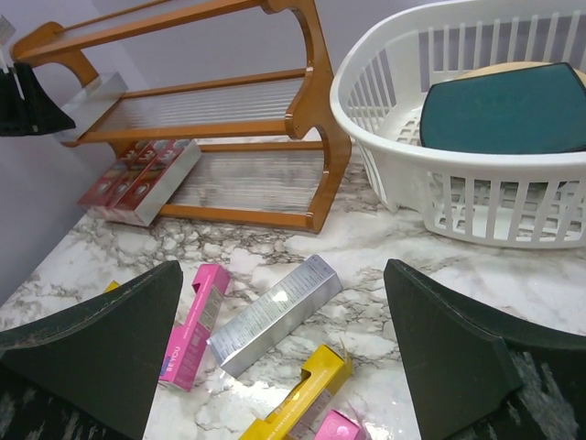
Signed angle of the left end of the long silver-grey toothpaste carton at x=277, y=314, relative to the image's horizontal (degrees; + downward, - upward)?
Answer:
39
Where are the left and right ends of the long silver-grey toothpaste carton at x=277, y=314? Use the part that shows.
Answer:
x=217, y=362 and x=332, y=269
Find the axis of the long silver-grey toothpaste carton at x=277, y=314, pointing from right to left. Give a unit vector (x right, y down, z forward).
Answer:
x=-0.78, y=0.59, z=-0.19
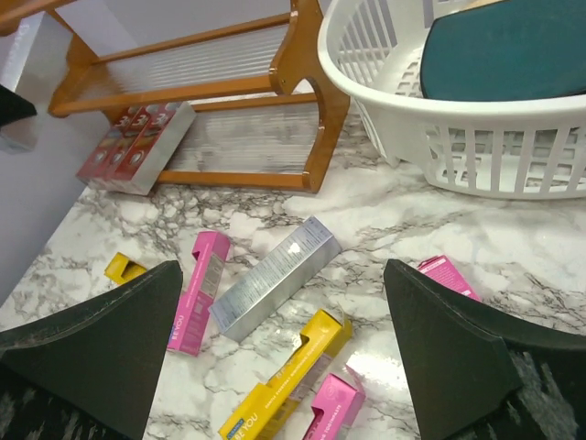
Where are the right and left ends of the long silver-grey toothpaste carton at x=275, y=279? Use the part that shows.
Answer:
x=329, y=232 and x=218, y=329
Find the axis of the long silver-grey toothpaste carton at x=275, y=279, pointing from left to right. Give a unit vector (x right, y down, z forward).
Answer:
x=0.75, y=-0.65, z=0.09
